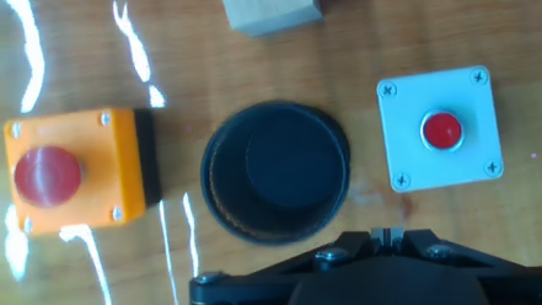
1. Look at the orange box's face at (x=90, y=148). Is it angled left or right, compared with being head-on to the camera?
left
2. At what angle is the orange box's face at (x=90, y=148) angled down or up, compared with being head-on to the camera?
2° down
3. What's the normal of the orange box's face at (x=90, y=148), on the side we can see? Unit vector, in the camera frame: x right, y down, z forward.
x=-0.12, y=0.05, z=-0.99
